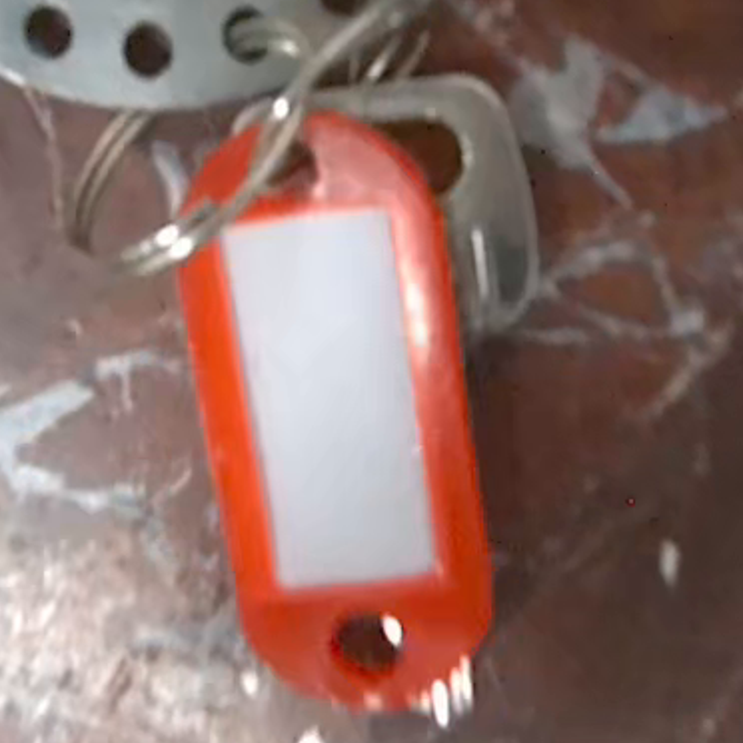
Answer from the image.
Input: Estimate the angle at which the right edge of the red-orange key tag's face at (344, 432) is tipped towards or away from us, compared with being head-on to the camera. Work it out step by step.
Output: Normal (right, down, forward): x=-0.06, y=0.28, z=-0.96
Result: Towards us by 5 deg
